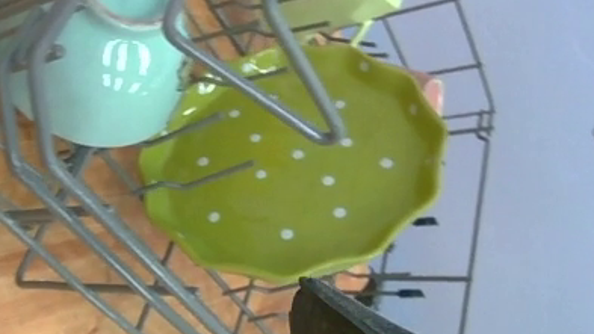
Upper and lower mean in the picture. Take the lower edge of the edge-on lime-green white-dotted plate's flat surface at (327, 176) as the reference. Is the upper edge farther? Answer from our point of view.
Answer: yes
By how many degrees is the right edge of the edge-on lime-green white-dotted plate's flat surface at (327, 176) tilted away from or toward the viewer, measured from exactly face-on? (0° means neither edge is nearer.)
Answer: 1 degree toward
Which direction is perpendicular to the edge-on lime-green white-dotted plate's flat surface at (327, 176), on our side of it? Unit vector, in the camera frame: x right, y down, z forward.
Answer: (-0.06, -0.49, -0.87)
